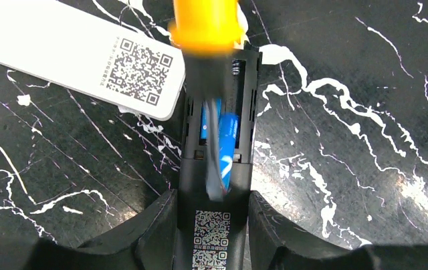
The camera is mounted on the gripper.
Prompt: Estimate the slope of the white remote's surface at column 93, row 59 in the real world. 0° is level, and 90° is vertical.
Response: 1 deg

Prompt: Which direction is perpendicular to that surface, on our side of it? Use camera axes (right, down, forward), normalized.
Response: [0.12, -0.03, -0.99]

